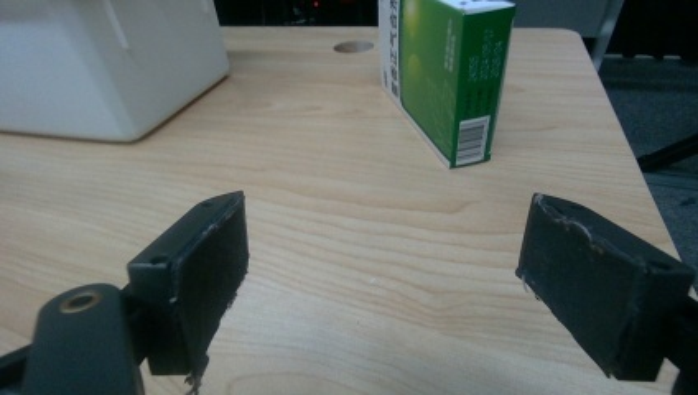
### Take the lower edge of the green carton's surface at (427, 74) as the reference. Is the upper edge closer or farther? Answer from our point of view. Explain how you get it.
Normal (right, down, forward): [-0.96, 0.22, -0.15]
Result: Closer.

